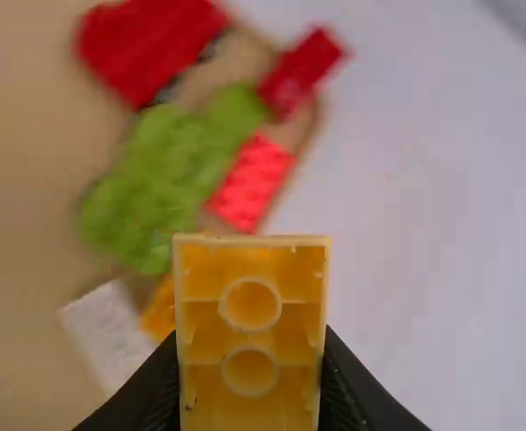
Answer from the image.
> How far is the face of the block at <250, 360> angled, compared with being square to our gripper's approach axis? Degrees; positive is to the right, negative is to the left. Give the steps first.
Normal (right, down, forward): (0.05, 0.02, -1.00)
Fingers: (-0.04, -0.43, 0.90)
Result: 1
